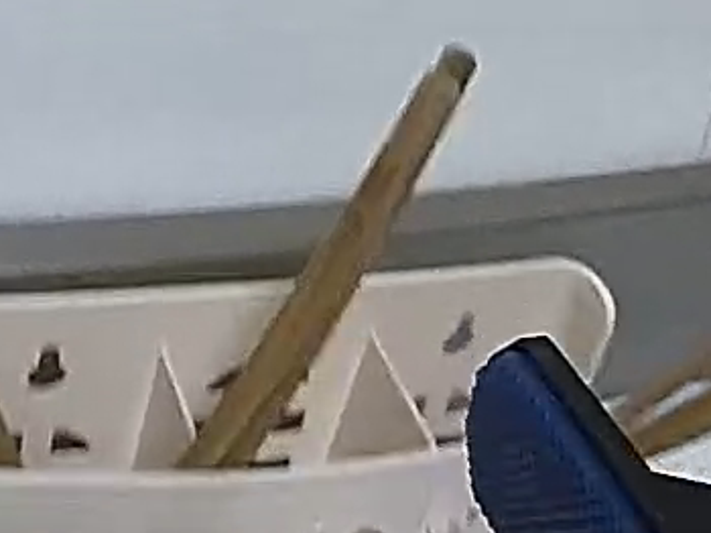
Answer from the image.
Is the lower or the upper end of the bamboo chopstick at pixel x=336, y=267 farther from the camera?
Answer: Lower
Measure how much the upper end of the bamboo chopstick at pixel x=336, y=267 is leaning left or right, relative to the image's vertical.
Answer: 32 degrees right
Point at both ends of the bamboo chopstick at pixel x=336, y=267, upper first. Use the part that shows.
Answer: x=463, y=48 and x=198, y=479
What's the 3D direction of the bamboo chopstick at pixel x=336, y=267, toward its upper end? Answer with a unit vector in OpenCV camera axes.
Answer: [0.47, -0.75, -0.46]
